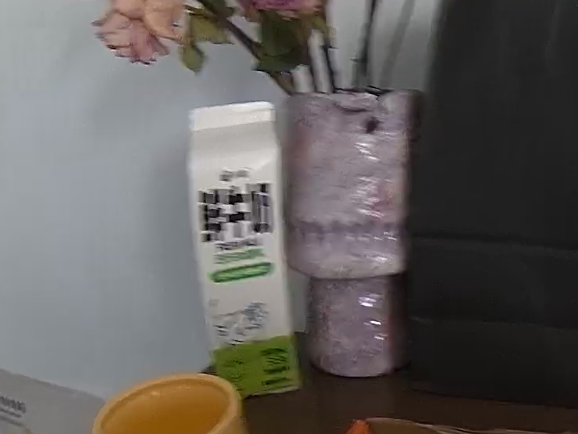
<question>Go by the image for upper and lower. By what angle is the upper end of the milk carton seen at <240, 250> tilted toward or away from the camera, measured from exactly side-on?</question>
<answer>toward the camera by 12 degrees</answer>
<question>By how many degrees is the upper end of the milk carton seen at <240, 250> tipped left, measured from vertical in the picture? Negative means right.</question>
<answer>6</answer>
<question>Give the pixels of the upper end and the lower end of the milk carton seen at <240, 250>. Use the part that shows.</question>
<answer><232, 103> and <262, 396></answer>
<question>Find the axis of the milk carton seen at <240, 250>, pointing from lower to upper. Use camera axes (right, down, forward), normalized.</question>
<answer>x=-0.09, y=-0.98, z=-0.15</answer>
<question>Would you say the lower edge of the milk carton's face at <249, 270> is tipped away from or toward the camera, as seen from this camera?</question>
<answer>away from the camera</answer>
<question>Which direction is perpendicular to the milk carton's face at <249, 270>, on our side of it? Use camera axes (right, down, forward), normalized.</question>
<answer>x=0.12, y=0.16, z=-0.98</answer>
